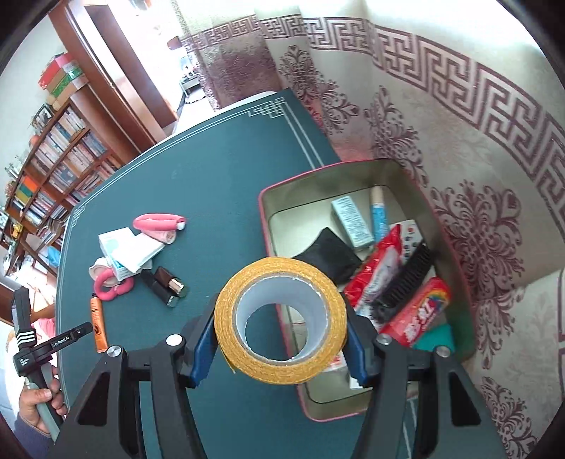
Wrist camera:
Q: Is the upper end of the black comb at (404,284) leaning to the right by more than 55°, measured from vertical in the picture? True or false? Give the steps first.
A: Ends: upper (431,247); lower (375,319)
Result: False
